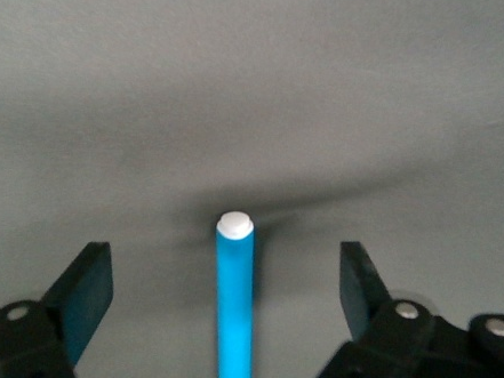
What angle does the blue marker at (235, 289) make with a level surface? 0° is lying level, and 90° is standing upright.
6°.
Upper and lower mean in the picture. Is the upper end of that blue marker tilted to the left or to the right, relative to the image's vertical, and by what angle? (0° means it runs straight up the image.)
Right by 1°.
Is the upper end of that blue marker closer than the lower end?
Yes.
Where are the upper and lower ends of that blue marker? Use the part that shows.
(236, 211) and (234, 377)
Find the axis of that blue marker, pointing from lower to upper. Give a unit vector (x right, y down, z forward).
[0.03, -0.83, -0.55]
